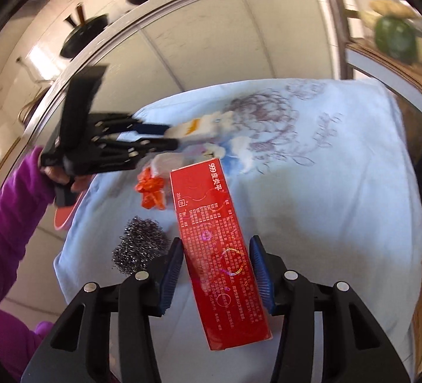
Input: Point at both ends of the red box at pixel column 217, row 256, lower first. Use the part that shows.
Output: column 241, row 347 and column 194, row 163
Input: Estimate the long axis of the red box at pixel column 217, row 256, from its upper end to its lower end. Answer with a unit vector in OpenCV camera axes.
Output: (0.22, 0.85, -0.48)
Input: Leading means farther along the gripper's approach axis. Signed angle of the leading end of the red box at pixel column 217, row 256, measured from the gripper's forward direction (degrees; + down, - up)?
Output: -47
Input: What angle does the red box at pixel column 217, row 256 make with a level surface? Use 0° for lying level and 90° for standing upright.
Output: 8°
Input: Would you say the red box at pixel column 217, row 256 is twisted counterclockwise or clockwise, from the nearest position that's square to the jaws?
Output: Counterclockwise
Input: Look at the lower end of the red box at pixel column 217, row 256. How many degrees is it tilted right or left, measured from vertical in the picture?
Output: 14° right
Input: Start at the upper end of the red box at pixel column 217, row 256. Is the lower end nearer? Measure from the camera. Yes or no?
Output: Yes
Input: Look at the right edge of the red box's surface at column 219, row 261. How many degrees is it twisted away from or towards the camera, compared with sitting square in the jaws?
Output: 7° towards
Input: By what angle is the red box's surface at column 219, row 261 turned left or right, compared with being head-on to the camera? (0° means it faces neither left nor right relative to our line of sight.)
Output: 6° left
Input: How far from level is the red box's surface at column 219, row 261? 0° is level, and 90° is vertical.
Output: 17°
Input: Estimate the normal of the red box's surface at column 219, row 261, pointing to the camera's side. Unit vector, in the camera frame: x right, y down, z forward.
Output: (-0.15, -0.46, -0.88)
